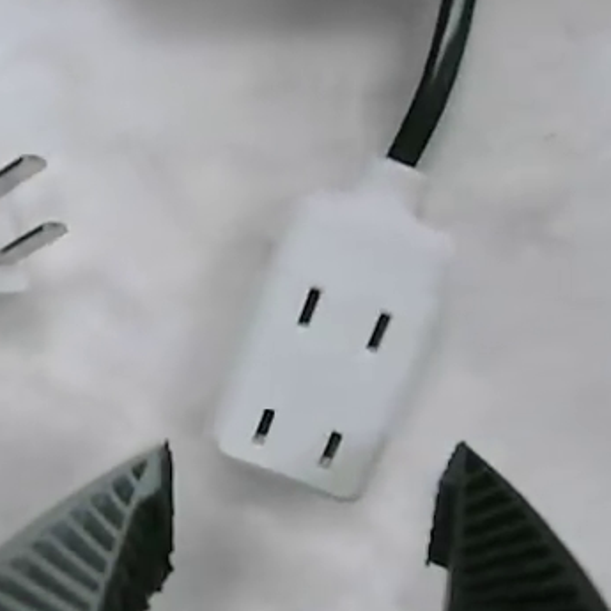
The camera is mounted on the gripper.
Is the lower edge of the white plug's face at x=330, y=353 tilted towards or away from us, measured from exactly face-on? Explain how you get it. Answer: Normal (right, down, forward): [-0.01, 0.25, -0.97]
Result: away
